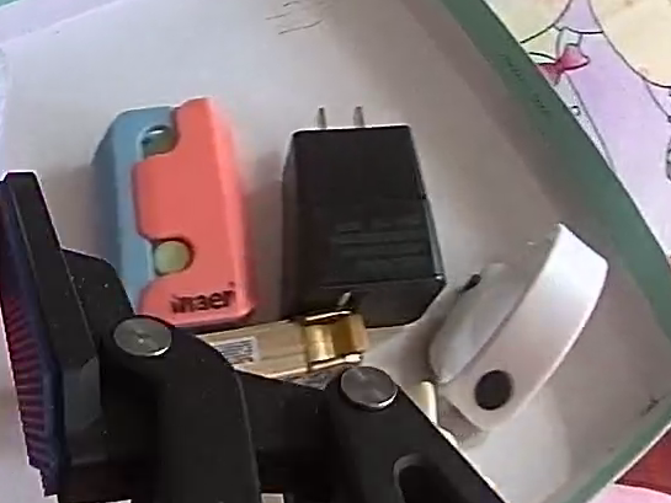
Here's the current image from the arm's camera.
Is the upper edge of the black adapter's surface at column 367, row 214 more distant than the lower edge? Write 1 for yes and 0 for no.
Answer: 1
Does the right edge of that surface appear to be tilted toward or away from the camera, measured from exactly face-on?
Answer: away
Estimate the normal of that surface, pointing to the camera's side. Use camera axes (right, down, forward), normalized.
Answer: x=0.19, y=-0.45, z=-0.87
